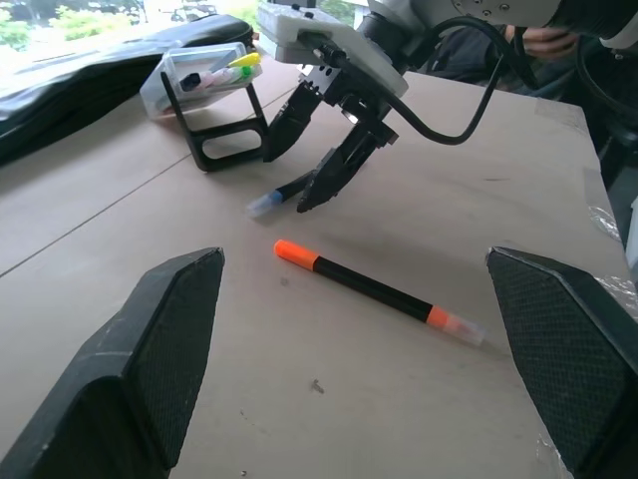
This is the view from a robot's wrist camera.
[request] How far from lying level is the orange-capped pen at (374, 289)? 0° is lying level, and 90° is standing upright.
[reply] 0°.
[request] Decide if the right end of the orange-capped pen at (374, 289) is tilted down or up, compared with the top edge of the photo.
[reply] Down.
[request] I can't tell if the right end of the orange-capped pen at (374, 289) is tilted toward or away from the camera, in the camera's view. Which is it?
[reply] Toward the camera.
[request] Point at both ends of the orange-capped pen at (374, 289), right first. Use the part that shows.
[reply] (483, 337) and (274, 245)
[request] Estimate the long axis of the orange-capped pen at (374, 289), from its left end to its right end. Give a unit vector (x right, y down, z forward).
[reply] x=0.87, y=0.36, z=-0.34
